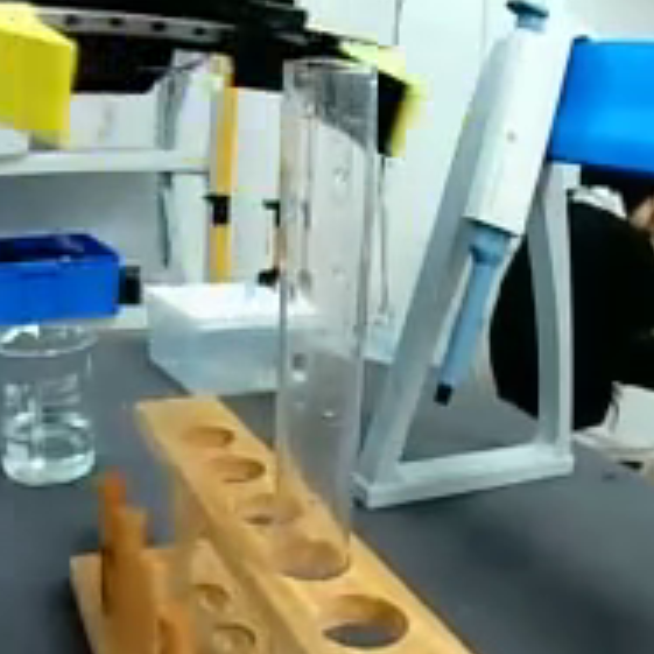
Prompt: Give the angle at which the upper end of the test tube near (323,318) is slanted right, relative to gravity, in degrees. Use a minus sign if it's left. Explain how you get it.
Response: Ends: upper (328,60); lower (313,579)
Axis, lower to upper (right, down, forward): [0.03, -0.95, -0.30]
Up: [0.07, -0.97, -0.22]
Result: -2

